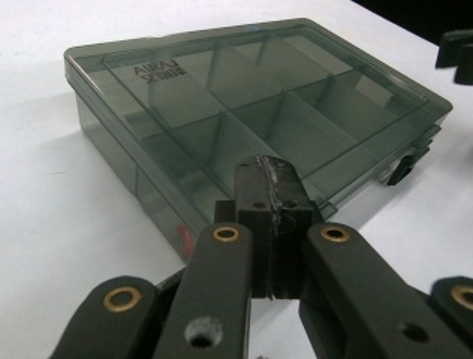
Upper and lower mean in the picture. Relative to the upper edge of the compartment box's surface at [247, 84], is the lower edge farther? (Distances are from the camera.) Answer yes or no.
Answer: no
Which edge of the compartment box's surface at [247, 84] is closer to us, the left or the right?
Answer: left
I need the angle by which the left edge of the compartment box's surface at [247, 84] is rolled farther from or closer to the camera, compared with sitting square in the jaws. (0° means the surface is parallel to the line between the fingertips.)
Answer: 13 deg closer
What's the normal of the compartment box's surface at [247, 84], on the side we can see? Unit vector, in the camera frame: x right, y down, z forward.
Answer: [0.24, -0.68, -0.69]
